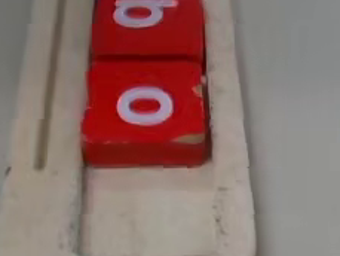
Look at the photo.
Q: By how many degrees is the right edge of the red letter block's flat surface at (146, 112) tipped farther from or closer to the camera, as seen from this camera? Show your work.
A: Normal (right, down, forward): [-0.03, -0.72, -0.70]
Result: closer by 5 degrees
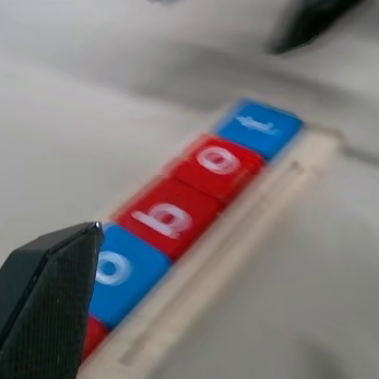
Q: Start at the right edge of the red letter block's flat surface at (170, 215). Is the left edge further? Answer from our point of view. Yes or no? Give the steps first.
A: Normal (right, down, forward): [-0.08, -0.72, -0.69]
Result: yes
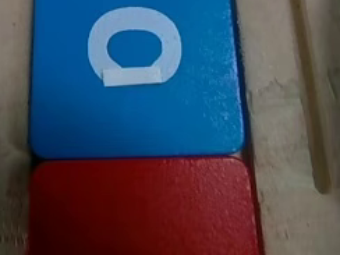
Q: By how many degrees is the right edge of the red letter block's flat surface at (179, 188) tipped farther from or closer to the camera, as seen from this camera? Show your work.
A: Normal (right, down, forward): [0.07, -0.03, -1.00]
Result: farther by 5 degrees
